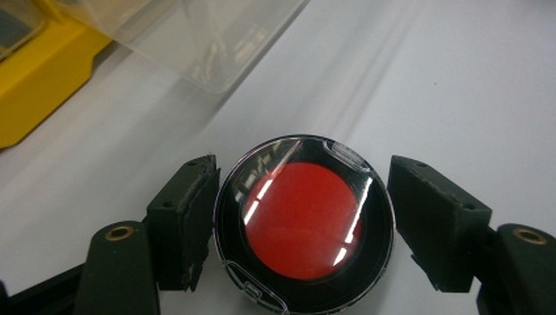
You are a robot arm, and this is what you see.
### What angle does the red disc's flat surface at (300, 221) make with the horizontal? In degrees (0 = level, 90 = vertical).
2 degrees

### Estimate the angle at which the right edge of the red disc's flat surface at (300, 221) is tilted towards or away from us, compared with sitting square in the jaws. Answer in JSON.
{"direction": "none", "degrees": 0}

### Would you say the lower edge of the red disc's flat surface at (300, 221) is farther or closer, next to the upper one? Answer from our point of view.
closer

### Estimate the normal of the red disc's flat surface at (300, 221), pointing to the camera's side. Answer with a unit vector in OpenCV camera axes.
x=0.00, y=-0.39, z=-0.92

